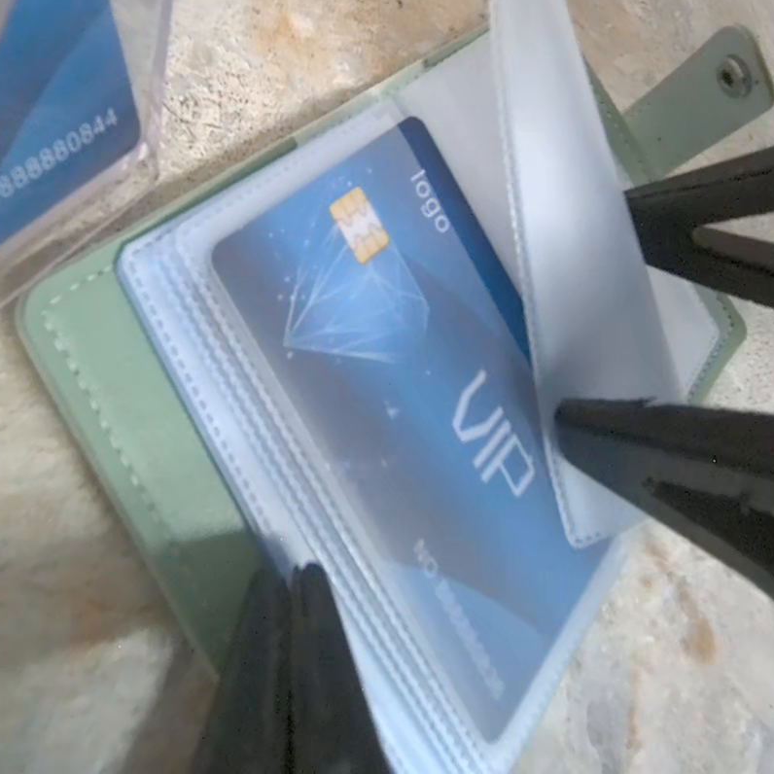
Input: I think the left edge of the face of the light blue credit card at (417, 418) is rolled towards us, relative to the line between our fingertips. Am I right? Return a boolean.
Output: True
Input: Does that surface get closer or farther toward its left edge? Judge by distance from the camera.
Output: Closer
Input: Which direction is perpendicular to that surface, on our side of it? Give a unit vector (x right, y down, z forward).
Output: [0.60, -0.07, -0.80]
